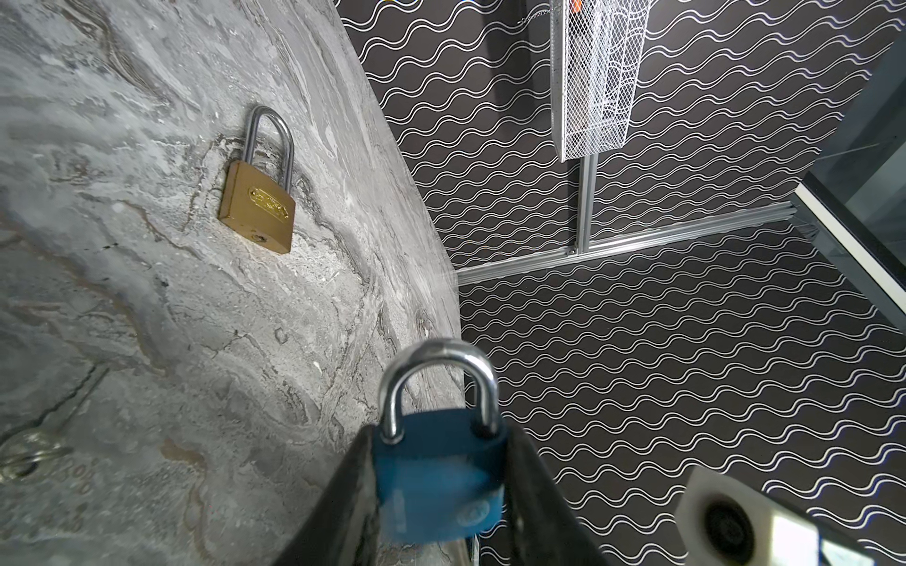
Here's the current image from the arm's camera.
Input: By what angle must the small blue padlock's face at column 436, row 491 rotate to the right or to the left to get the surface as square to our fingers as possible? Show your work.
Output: Normal (right, down, forward): x=0.13, y=0.39, z=-0.91
Fingers: x=-0.03, y=-0.49, z=0.87
Result: turn it left by 5°
